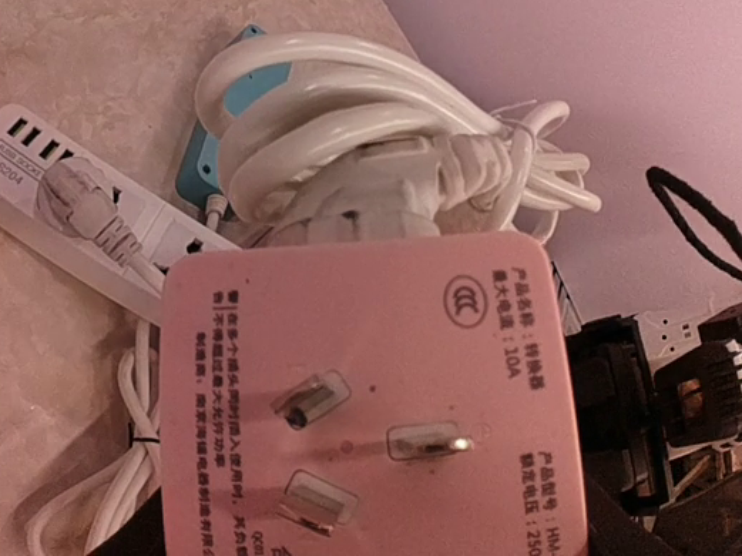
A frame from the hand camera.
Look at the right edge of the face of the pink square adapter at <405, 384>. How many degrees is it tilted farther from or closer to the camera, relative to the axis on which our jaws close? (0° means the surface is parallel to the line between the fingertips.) 0°
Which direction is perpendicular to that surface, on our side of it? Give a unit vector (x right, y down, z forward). [0.00, -0.27, -0.96]
